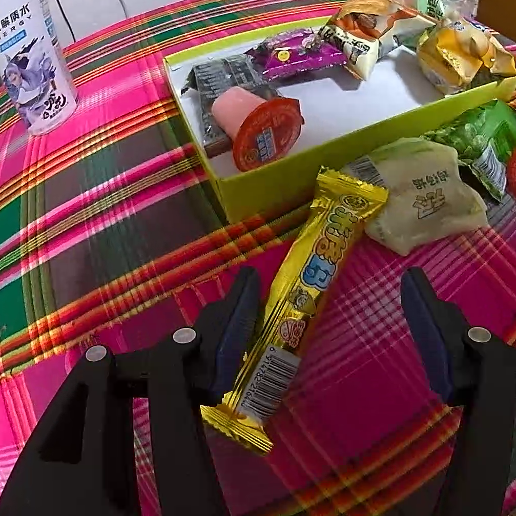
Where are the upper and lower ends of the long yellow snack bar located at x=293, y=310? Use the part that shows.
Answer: x=353, y=175 and x=232, y=441
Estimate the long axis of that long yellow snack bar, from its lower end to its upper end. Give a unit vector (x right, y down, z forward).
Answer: [0.45, -0.85, 0.27]
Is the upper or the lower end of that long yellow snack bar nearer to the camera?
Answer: the lower end
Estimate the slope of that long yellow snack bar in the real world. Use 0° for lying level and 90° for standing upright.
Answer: 5°
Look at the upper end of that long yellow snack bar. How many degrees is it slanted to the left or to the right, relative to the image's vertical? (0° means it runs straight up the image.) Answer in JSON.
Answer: {"direction": "right", "degrees": 24}
